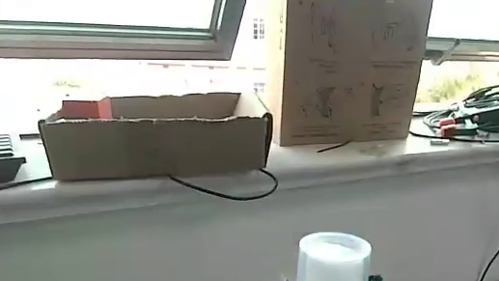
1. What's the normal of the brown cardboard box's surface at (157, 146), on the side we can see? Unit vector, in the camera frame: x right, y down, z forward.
(0.17, 0.42, -0.89)
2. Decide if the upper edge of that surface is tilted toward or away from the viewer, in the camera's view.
toward
